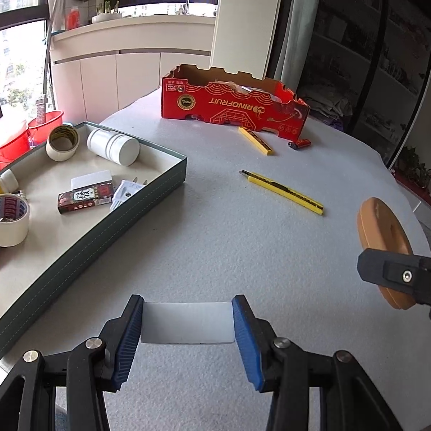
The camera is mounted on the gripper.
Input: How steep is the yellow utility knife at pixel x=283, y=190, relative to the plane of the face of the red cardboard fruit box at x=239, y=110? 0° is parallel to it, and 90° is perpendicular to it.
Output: 25 deg
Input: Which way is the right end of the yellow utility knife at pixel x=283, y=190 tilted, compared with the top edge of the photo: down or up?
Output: Down
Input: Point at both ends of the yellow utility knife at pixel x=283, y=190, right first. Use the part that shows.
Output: x=324, y=211 and x=240, y=171
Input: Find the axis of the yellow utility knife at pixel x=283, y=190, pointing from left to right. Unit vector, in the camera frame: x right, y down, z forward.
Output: (0.89, 0.41, -0.21)
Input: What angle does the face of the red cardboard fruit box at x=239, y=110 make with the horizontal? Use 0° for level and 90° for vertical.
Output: 88 deg
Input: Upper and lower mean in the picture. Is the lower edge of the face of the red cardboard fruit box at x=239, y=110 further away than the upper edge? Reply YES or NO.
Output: YES
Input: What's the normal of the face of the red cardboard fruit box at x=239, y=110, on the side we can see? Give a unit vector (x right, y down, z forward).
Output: (-0.02, 0.73, -0.68)
